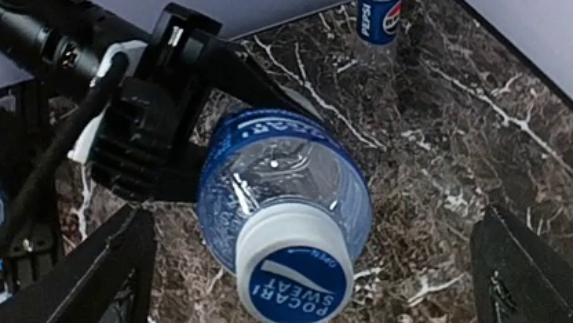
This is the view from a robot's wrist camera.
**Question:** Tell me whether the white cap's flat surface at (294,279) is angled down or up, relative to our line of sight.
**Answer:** Down

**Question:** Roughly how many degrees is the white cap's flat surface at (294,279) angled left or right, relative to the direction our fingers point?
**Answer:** 8 degrees right

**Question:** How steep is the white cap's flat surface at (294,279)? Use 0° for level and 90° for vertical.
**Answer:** 48 degrees

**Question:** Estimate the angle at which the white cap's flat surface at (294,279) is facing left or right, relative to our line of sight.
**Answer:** 5 degrees right

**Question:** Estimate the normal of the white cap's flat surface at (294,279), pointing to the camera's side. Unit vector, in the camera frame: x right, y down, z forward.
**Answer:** x=0.06, y=0.26, z=-0.96

